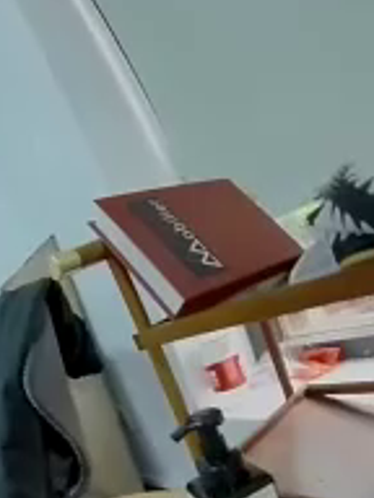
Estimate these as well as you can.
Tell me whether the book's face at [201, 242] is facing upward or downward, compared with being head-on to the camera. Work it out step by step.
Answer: Normal (right, down, forward): x=0.38, y=-0.73, z=-0.57
Result: upward
